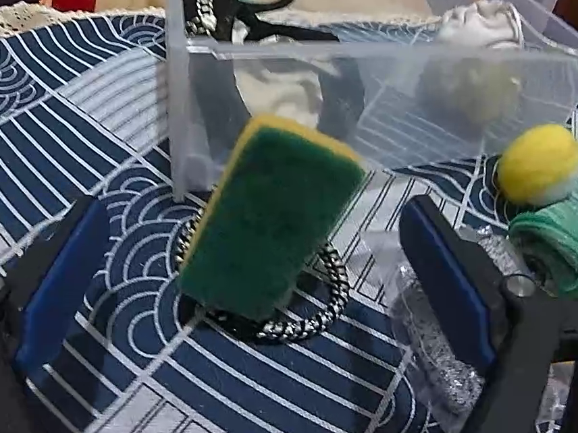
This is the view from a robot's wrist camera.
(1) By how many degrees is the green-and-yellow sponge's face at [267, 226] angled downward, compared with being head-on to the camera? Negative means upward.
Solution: 27
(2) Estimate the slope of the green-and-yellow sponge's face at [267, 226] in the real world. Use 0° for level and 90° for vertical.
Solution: 60 degrees
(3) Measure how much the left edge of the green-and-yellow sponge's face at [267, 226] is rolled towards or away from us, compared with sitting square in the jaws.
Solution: away from us by 2 degrees
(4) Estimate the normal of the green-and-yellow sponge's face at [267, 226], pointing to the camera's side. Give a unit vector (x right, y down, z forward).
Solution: x=0.06, y=0.42, z=-0.90
